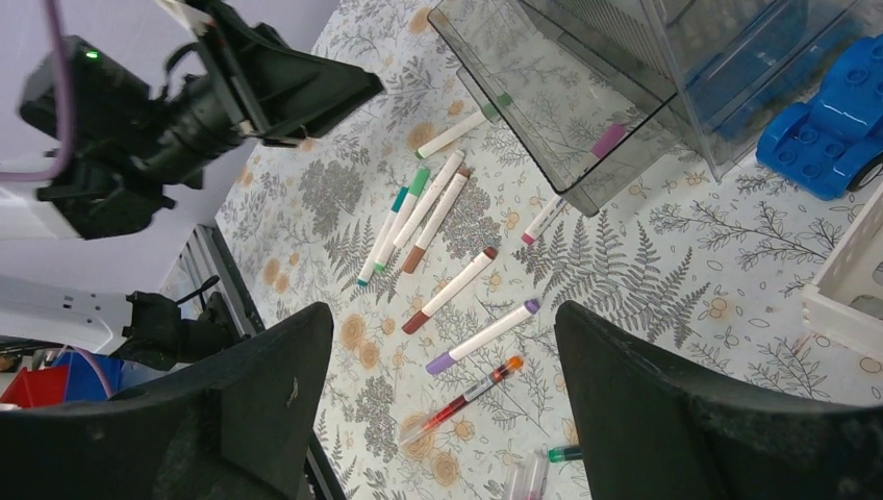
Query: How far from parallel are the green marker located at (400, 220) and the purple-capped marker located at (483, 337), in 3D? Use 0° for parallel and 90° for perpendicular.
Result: 35 degrees
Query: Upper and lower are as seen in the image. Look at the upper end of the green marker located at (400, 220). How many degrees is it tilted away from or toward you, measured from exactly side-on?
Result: 0 degrees
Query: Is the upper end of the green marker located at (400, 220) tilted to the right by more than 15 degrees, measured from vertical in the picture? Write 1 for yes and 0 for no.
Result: 1
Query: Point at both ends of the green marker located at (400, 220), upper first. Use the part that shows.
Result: (425, 168) and (376, 271)
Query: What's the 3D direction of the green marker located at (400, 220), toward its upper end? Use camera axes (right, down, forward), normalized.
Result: [0.44, -0.90, -0.02]
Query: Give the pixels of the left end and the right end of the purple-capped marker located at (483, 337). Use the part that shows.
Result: (427, 371) and (539, 302)
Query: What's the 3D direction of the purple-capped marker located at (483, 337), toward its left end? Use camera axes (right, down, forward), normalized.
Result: [-0.72, 0.55, 0.42]
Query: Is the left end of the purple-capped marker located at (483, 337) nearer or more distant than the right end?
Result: more distant
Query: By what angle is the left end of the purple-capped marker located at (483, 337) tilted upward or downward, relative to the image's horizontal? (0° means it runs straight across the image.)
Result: 32 degrees down
